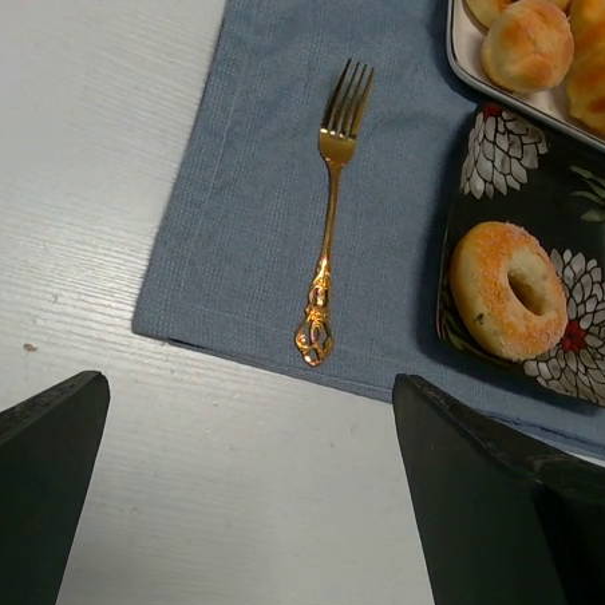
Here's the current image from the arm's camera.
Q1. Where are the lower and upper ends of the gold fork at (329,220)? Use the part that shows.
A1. (310,366) and (349,59)

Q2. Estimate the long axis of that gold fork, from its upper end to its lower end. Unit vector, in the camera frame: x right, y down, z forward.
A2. [-0.13, 0.97, -0.20]

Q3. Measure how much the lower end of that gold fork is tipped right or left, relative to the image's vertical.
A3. 7° left

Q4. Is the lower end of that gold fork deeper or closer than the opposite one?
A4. closer

